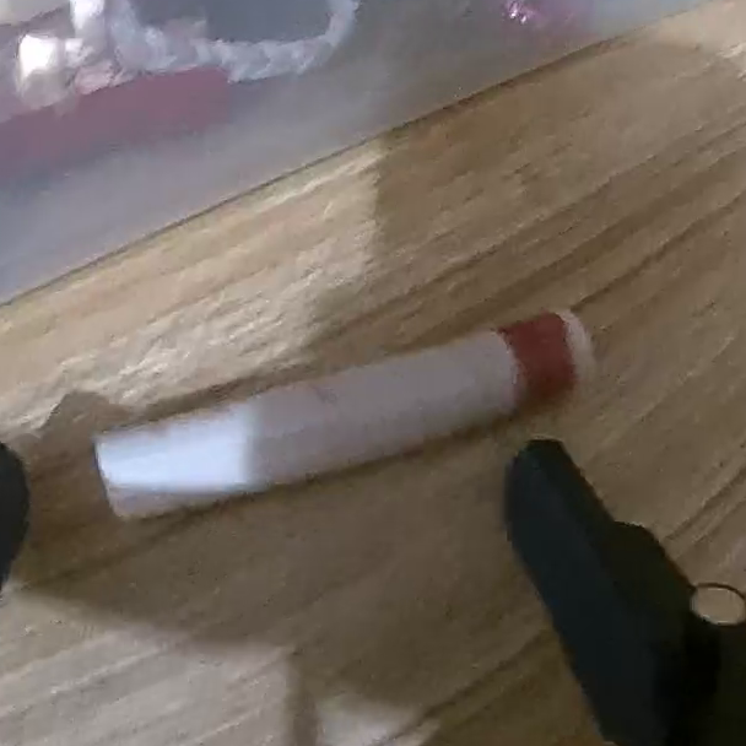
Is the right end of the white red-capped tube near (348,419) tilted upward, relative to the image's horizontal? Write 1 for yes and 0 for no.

1

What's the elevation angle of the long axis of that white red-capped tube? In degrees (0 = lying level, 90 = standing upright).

2°

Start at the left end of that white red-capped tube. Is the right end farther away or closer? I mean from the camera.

farther away

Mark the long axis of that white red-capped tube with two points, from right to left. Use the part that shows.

(589,338) and (103,487)

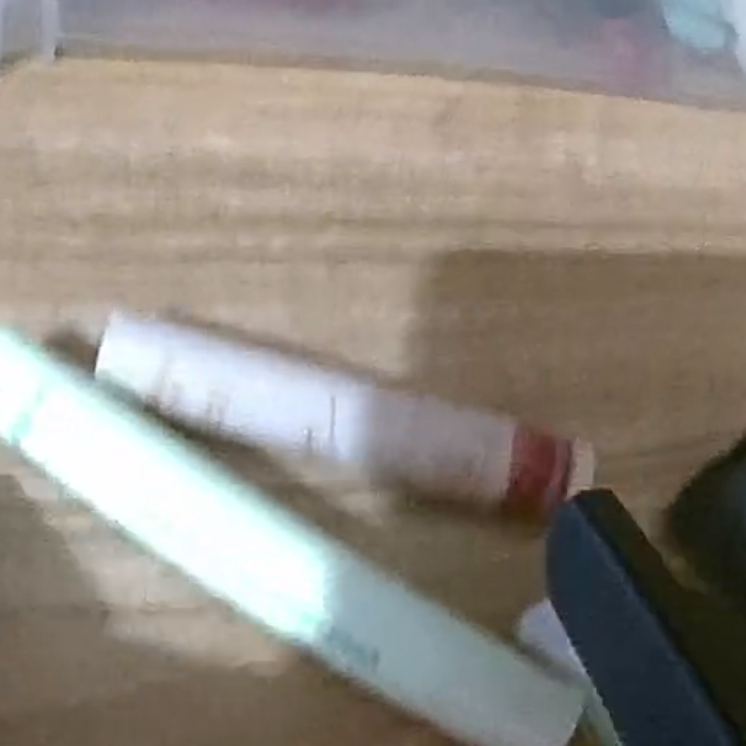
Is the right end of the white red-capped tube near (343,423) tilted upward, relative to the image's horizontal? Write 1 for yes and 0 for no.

0

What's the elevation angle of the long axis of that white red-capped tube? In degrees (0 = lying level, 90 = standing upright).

3°

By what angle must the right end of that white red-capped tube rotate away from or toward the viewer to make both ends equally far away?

turn it 7° toward the viewer

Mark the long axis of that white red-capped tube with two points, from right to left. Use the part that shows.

(589,489) and (97,349)

